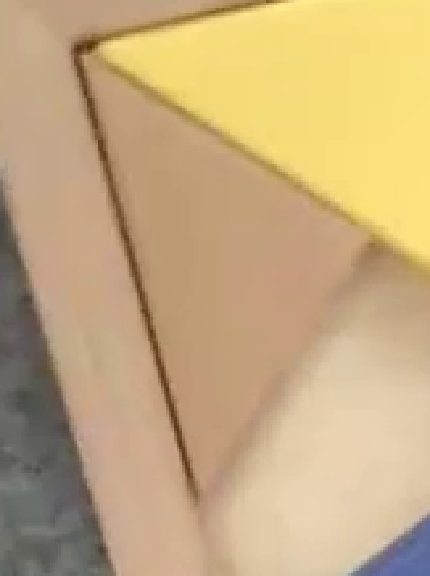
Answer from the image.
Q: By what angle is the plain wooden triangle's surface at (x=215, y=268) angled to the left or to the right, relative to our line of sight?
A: Right by 4 deg.
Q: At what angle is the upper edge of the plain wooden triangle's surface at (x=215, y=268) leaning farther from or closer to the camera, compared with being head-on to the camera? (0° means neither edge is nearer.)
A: Closer by 1 deg.
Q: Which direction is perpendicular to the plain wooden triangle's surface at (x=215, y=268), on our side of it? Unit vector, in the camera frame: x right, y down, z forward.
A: [0.07, 0.03, -1.00]
